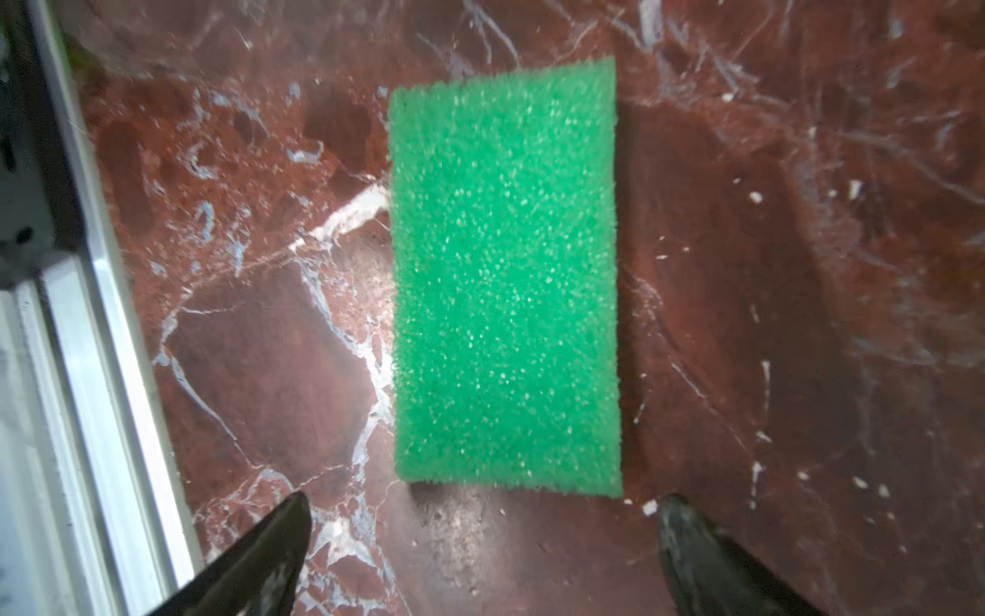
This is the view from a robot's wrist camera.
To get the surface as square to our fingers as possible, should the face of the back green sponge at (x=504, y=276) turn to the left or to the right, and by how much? turn it 15° to the right
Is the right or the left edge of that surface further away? the left edge
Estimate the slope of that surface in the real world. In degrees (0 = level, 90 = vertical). 2°
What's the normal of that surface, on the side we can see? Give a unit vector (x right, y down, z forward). [-0.18, -0.04, -0.98]
